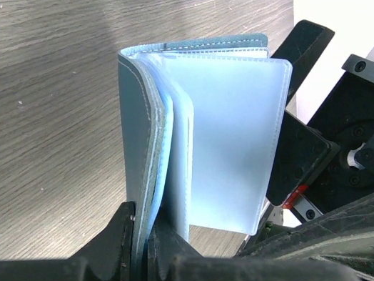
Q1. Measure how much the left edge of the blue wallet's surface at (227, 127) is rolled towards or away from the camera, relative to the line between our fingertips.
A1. away by 11°

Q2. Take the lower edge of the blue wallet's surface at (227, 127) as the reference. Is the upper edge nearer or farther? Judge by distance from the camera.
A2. nearer

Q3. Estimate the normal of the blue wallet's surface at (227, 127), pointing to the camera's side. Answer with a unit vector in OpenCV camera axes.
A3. [-0.05, 0.33, -0.94]

